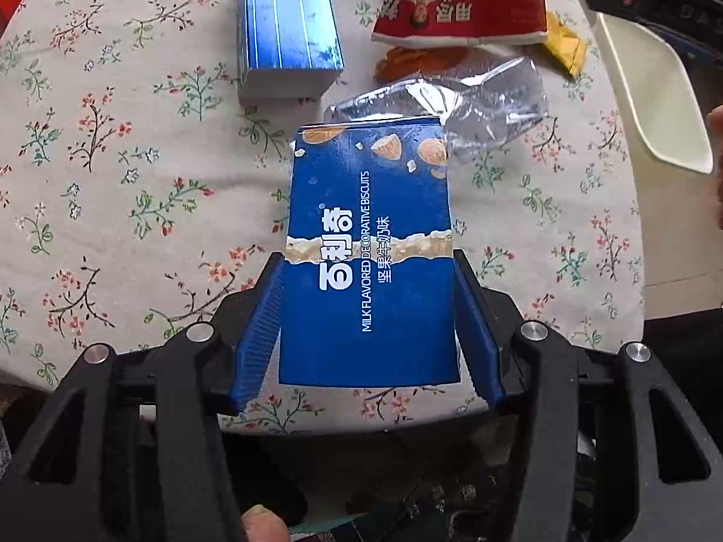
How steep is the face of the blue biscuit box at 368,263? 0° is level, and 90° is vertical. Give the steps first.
Normal (right, down, forward): x=-0.09, y=-0.12, z=-0.99
Up: x=0.21, y=-0.05, z=-0.98
Result: 18°
